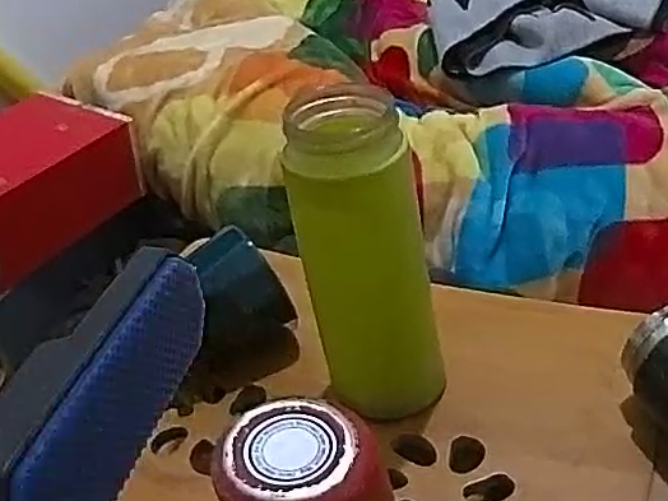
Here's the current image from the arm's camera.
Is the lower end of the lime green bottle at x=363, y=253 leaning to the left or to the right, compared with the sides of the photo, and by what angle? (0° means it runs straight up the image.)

to the right by 11 degrees

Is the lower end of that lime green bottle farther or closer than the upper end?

farther

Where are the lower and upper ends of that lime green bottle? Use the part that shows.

x=398, y=417 and x=334, y=85

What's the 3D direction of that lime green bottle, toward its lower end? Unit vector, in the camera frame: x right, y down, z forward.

(0.16, 0.81, 0.56)

